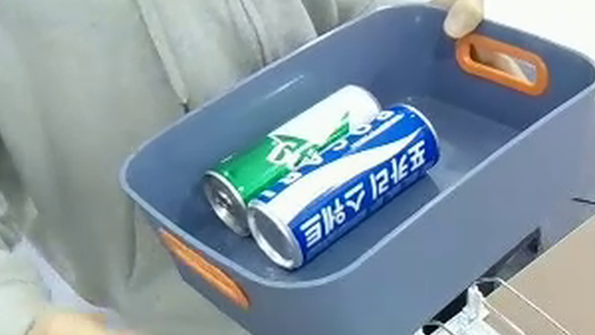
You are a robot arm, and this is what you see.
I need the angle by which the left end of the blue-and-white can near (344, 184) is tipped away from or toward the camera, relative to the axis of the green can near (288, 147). Toward the camera by 3°.
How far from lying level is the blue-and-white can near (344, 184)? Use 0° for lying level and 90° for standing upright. 0°.
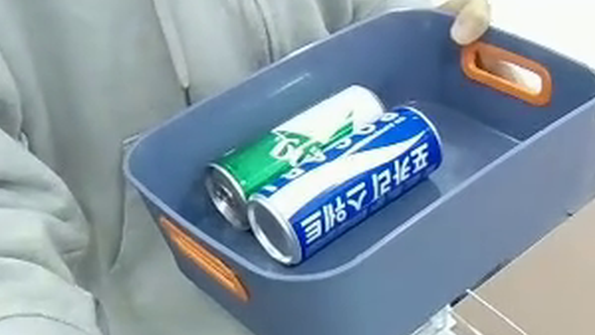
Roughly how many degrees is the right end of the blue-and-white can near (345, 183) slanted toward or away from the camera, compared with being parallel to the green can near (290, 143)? 0°.
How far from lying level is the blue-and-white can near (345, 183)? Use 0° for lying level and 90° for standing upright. 1°.
